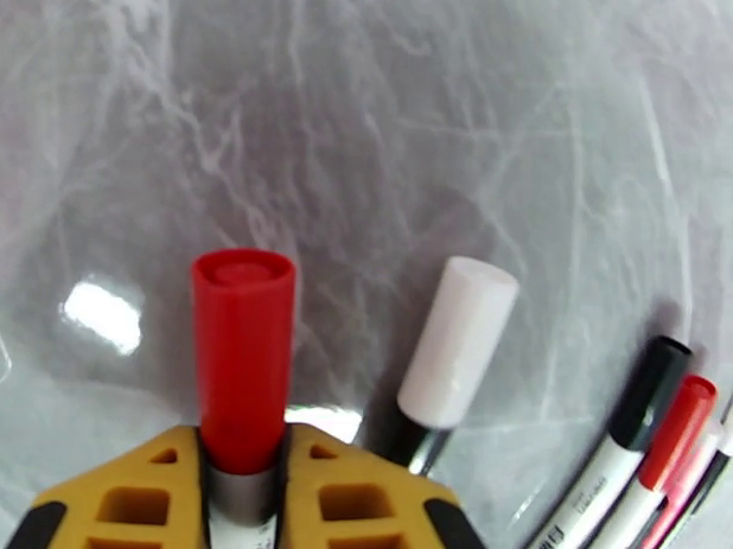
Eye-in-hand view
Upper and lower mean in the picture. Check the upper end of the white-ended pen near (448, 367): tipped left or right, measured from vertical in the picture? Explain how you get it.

Ends: upper (487, 263); lower (401, 467)
Result: Right.

